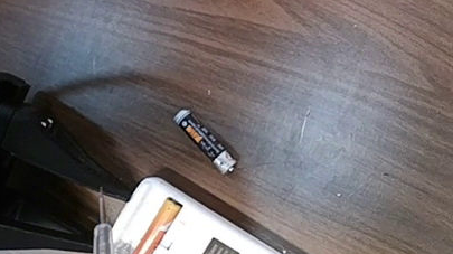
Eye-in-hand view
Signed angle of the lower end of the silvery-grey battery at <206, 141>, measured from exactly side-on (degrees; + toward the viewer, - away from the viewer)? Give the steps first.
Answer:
Ends: lower <233, 170>; upper <178, 112>
Axis, upper to lower (right, down, forward): [0.71, 0.70, -0.11]
Result: 7
